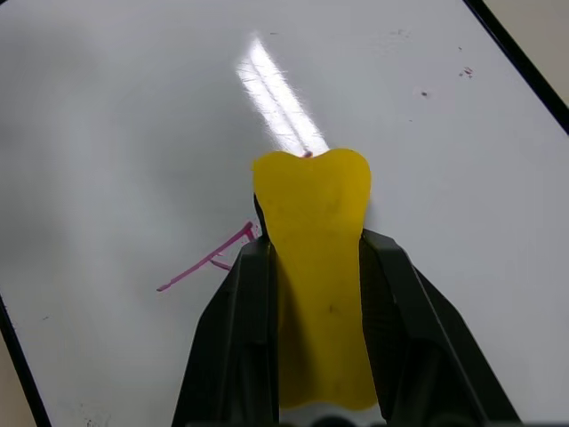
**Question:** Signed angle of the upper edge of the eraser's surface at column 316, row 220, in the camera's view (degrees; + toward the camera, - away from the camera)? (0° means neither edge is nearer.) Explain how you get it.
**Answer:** Normal (right, down, forward): [0.00, -0.17, -0.99]
Result: -9

